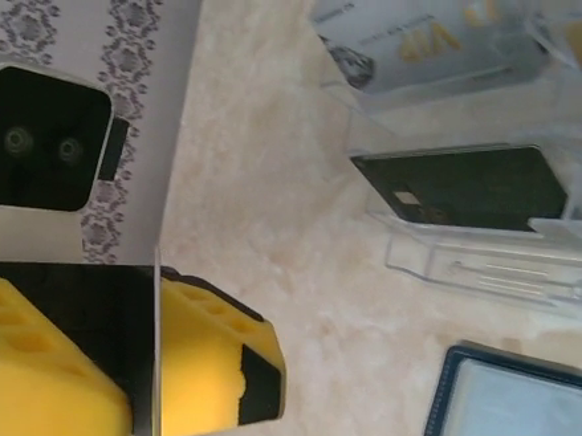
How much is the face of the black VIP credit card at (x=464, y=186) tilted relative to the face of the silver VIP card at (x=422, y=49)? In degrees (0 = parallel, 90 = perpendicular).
5 degrees
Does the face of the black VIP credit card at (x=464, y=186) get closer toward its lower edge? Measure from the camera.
No
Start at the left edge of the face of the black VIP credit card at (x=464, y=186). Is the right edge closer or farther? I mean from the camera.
Closer
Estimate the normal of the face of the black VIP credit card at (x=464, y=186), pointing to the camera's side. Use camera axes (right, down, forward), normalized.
x=-0.60, y=0.74, z=-0.32
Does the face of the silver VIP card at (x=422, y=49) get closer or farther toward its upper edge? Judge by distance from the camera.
Closer
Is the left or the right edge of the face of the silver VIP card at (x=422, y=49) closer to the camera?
Right
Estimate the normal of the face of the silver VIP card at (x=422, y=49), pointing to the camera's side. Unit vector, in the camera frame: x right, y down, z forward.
x=-0.64, y=0.67, z=-0.37
